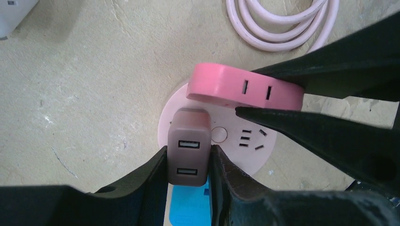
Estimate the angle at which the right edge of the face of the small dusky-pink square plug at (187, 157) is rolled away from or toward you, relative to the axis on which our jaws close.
4° away from me
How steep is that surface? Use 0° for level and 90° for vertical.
4°
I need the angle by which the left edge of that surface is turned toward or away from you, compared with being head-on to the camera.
0°
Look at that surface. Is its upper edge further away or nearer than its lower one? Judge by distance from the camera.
nearer
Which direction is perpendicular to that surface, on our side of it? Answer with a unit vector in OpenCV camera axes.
x=0.06, y=0.19, z=-0.98
